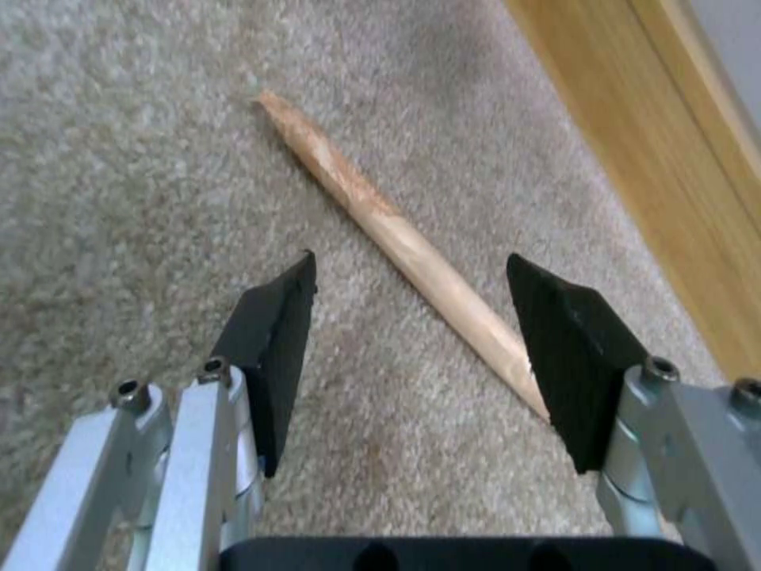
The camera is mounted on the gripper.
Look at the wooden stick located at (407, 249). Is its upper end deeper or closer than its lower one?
closer
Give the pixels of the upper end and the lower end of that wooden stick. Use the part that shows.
(261, 92) and (555, 408)
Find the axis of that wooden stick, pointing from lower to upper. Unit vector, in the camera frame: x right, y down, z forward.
(-0.76, -0.58, -0.29)
